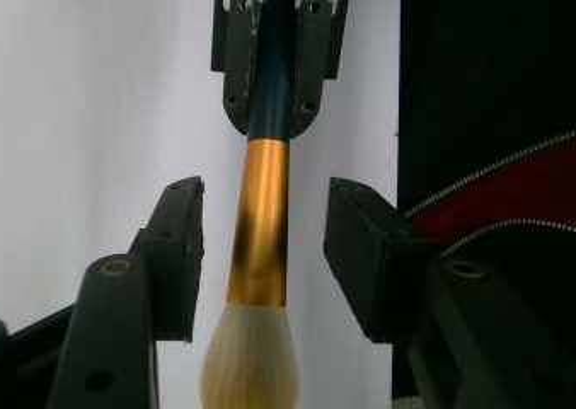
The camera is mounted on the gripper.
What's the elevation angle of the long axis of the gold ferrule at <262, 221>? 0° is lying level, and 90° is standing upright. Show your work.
Ends: lower <254, 305>; upper <269, 139>
Axis, upper to lower (right, down, forward): x=-0.08, y=0.99, z=-0.14
Up: x=0.28, y=0.05, z=-0.96
Result: 9 deg.
